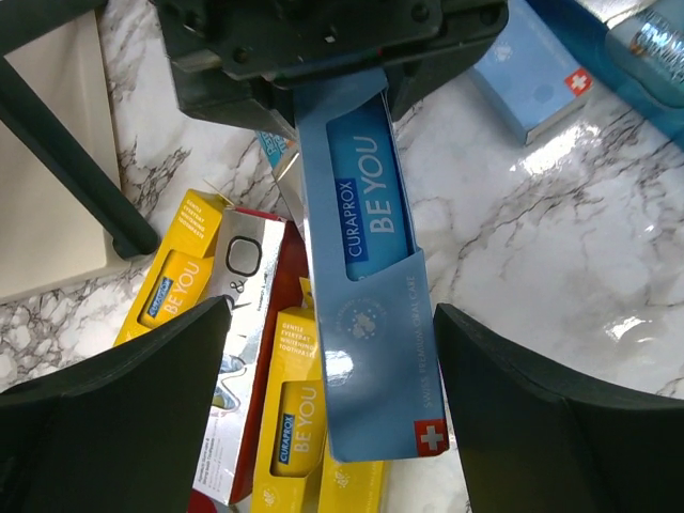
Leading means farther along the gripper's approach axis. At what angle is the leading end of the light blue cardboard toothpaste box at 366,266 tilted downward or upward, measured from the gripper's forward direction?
up by 21°
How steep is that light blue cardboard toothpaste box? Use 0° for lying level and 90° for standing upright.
16°
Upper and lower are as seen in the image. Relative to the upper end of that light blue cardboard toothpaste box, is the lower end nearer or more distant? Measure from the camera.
nearer
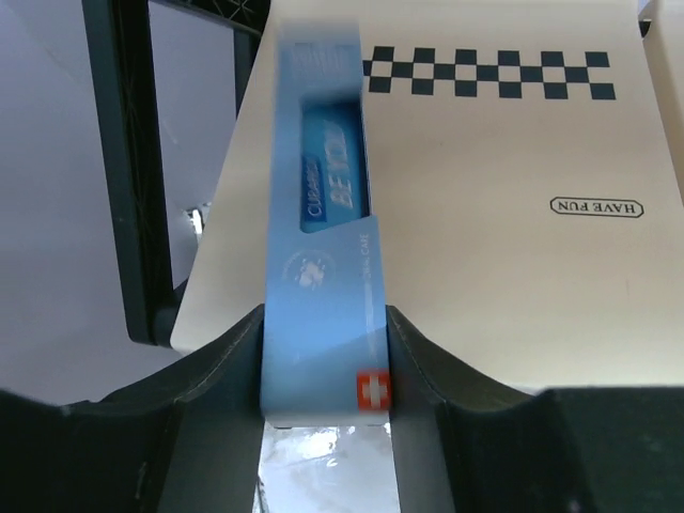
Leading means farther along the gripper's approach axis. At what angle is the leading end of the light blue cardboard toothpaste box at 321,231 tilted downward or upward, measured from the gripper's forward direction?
up by 9°
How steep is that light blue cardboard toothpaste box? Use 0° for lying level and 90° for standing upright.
6°
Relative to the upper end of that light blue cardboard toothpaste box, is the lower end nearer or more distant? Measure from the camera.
nearer
